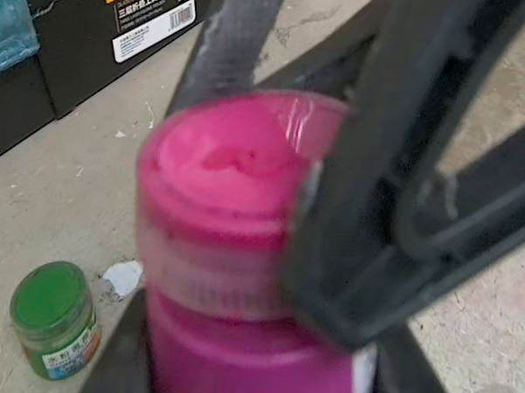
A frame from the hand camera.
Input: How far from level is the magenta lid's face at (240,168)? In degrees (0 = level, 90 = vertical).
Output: 7°
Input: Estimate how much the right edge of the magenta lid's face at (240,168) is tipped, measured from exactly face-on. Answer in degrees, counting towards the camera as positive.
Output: 3
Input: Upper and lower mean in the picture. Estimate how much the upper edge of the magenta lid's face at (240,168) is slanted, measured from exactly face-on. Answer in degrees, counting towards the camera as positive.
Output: -52
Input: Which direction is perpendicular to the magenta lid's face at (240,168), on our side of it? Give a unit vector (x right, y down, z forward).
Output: [-0.02, -0.76, -0.65]
